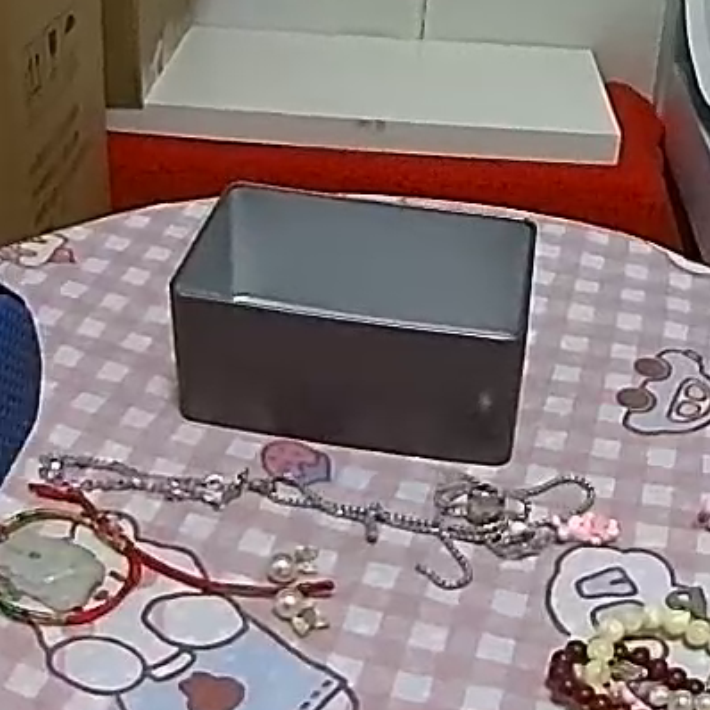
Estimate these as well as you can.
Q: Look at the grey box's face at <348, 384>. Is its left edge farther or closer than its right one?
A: farther
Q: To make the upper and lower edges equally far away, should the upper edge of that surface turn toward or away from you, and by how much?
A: turn it 39° away from me
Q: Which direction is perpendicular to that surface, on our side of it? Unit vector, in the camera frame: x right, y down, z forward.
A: x=-0.17, y=0.59, z=-0.79
